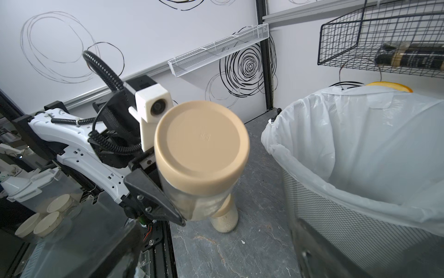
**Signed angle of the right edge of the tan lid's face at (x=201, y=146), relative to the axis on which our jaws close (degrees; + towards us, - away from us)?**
-11

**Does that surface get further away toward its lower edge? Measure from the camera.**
No.

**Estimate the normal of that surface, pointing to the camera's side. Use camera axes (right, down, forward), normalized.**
(0.21, -0.52, -0.83)

